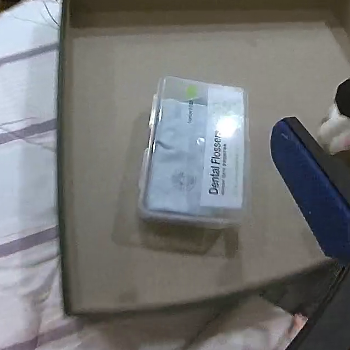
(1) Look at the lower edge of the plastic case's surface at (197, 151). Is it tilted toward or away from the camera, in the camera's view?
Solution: Toward the camera.
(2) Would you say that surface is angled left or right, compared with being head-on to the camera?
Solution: Right.
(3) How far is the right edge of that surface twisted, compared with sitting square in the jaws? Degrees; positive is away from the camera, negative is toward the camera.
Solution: 2
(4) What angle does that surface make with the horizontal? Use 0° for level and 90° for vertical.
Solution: 2°.
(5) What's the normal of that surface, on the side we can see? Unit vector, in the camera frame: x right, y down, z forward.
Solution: x=0.18, y=-0.29, z=-0.94
